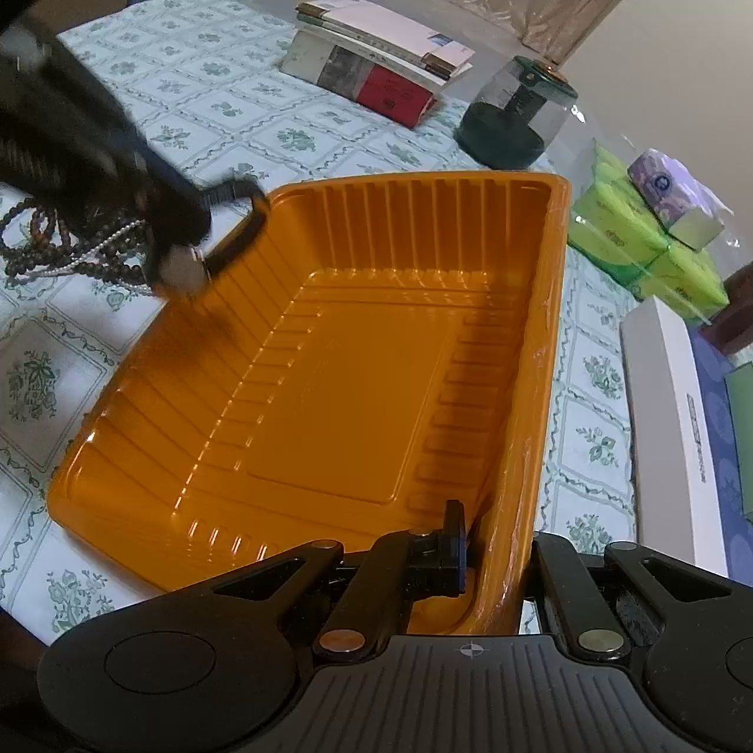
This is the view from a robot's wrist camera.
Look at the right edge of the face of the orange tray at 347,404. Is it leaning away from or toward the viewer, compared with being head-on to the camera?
Toward.

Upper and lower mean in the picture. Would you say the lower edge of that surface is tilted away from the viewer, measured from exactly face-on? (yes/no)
No.

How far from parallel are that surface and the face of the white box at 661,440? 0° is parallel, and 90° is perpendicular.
45°.

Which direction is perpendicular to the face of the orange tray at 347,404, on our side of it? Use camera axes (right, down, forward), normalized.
(-0.24, -0.64, -0.73)

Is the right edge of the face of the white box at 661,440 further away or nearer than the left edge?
Nearer.

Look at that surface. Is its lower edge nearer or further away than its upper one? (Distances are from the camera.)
Nearer.

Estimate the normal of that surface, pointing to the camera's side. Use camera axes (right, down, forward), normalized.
(-0.83, -0.47, -0.29)

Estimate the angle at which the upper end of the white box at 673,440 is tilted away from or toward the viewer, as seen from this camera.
33° away.

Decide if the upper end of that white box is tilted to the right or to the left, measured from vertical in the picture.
Left.

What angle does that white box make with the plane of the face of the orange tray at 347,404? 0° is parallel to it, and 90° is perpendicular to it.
1°.

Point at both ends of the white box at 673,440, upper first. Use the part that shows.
644,299 and 687,583

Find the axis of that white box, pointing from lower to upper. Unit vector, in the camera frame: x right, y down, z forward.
(0.23, -0.78, 0.59)

